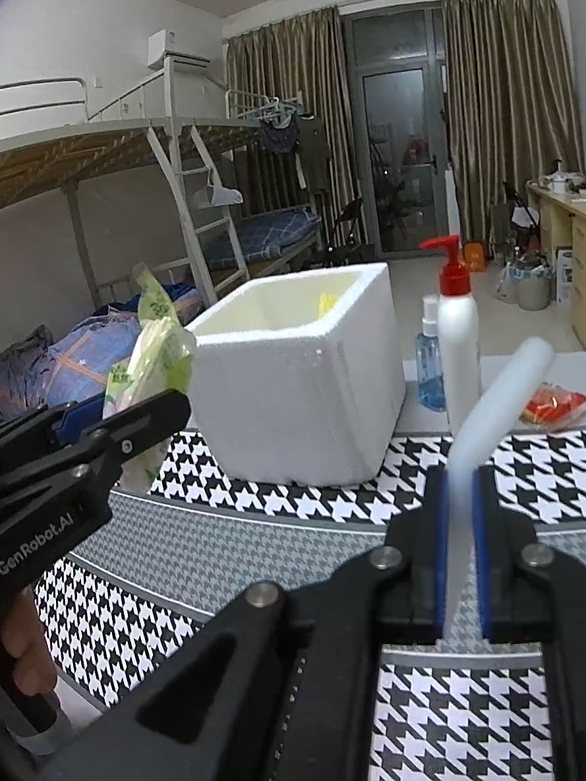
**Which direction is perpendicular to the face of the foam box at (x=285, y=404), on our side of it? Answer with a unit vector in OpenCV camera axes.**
x=-0.39, y=0.58, z=-0.71

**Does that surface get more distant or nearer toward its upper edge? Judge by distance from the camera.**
Nearer

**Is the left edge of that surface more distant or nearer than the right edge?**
More distant

